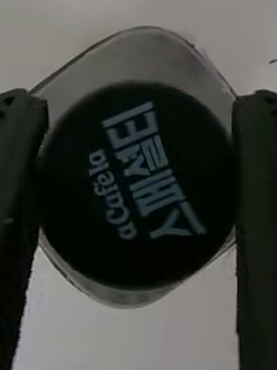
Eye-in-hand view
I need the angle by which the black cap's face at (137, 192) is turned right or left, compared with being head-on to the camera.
left by 1°
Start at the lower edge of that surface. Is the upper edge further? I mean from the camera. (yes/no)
no
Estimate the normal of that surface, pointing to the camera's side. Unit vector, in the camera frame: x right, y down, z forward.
(-0.01, 0.26, -0.97)
